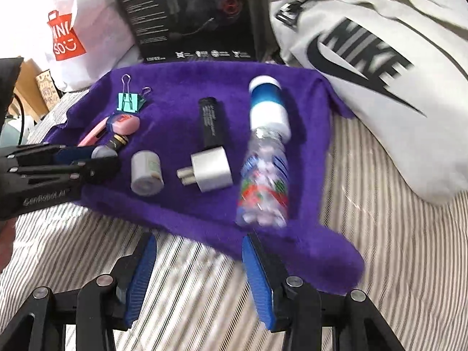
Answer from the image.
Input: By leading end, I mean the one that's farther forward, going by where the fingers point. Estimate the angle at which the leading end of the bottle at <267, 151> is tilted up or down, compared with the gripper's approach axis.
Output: 45 degrees up
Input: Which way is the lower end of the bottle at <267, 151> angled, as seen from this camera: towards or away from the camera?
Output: towards
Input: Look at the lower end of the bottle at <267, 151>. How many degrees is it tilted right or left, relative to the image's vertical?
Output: 2 degrees left
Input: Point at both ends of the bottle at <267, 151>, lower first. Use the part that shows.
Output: <261, 227> and <268, 76>
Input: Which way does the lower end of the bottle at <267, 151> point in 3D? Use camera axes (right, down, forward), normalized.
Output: x=-0.13, y=0.84, z=-0.53
